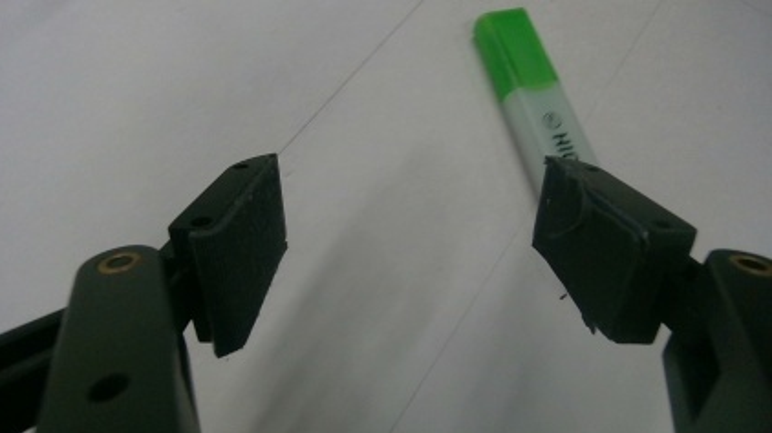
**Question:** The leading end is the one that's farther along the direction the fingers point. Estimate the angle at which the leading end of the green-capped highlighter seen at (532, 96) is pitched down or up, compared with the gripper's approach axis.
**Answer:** 56° up.

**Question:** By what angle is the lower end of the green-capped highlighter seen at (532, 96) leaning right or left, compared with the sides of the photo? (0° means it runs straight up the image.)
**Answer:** 25° right.

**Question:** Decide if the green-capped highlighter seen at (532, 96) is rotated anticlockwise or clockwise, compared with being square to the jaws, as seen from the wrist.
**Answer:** Anticlockwise.

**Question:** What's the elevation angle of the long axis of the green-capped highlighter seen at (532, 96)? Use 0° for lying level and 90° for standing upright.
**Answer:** 0°.

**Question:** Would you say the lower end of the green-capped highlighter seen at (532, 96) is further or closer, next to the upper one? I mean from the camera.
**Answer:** Closer.

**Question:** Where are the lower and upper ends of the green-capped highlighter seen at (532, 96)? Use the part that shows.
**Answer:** (570, 179) and (491, 10)

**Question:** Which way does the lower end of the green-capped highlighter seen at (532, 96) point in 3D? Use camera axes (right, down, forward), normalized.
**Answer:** x=0.29, y=0.92, z=-0.27

